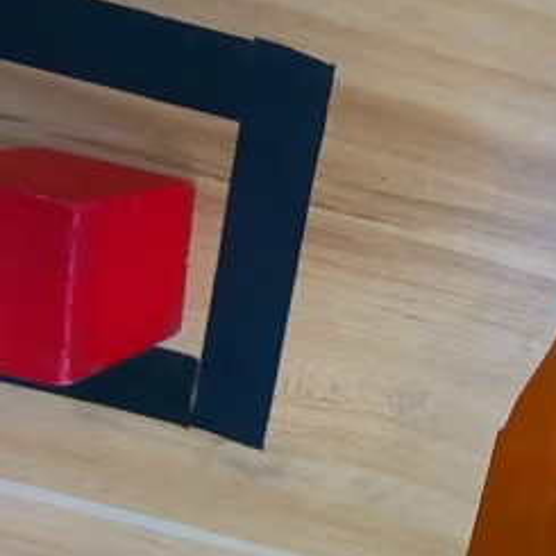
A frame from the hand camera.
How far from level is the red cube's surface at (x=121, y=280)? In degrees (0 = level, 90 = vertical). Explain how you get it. Normal (right, down, forward): [0.87, 0.23, -0.43]
Up: [-0.45, 0.23, -0.86]
Result: 88°
